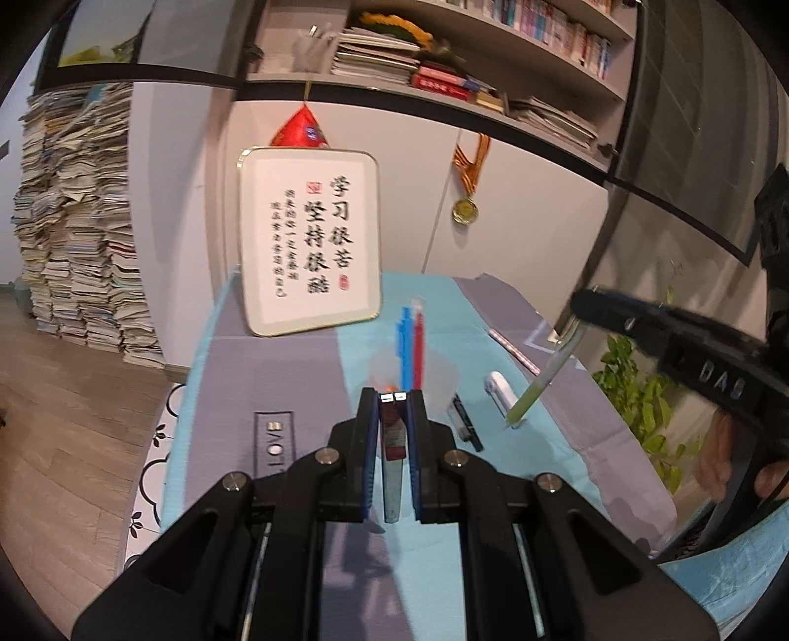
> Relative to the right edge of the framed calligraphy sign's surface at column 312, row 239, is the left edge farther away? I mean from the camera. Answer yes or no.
no
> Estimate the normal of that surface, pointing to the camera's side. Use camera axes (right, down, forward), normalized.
x=0.52, y=0.19, z=-0.83
